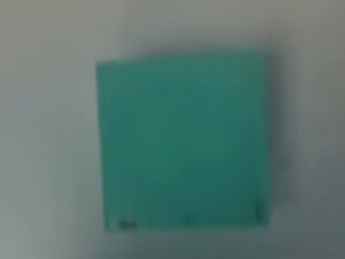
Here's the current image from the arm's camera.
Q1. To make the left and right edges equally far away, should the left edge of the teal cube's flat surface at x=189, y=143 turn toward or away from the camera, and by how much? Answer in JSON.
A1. {"turn": "toward", "degrees": 2}

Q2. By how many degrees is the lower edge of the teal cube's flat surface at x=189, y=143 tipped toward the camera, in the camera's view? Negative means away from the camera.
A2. 6

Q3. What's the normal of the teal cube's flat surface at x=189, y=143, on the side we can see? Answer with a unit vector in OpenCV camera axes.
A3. [-0.05, -0.13, -0.99]

